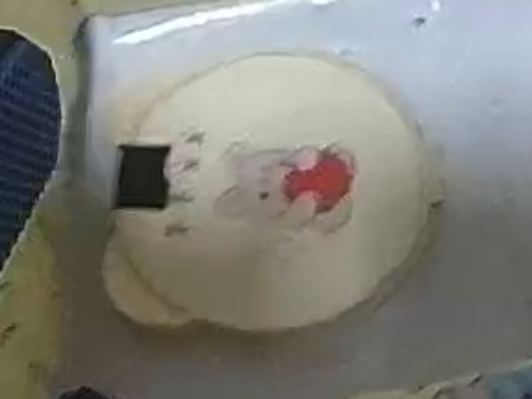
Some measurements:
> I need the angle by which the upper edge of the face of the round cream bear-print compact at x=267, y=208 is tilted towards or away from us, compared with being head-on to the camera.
25° away
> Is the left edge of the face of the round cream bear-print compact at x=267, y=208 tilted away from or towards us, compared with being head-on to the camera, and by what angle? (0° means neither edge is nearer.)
12° away
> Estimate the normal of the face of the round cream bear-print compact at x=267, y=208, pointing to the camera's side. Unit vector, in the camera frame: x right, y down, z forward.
(-0.19, -0.42, -0.89)
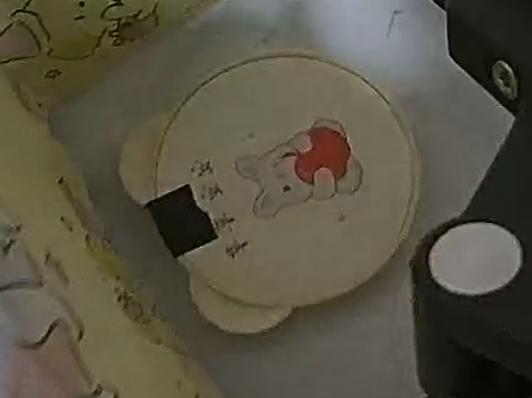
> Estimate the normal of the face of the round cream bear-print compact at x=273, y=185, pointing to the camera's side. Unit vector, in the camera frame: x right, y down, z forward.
(-0.06, -0.17, -0.98)
